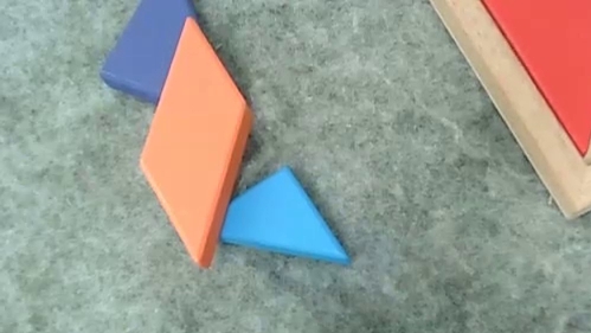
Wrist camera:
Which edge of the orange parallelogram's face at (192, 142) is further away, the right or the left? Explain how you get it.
Normal (right, down, forward): (-0.20, -0.41, -0.89)
Result: Left
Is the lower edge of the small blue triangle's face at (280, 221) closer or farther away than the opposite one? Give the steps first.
Normal (right, down, forward): (-0.20, -0.41, -0.89)
Result: Closer
